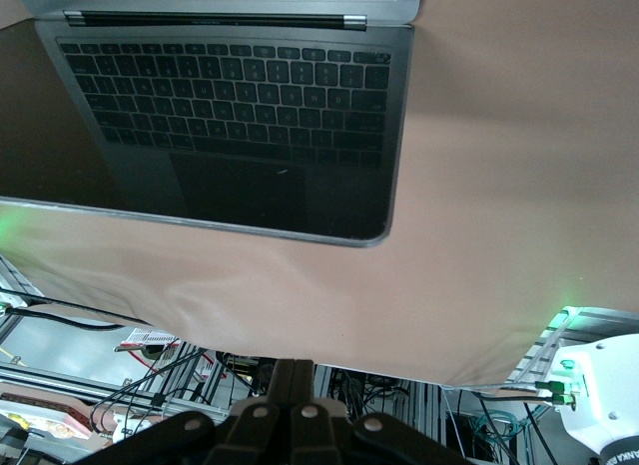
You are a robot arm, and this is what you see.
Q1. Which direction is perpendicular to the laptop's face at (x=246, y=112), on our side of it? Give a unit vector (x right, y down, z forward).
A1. (-0.05, -0.71, -0.70)

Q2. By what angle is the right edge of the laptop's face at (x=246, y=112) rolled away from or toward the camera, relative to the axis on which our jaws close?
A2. 2° toward the camera

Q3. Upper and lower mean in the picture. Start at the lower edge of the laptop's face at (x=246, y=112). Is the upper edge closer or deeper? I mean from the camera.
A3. deeper

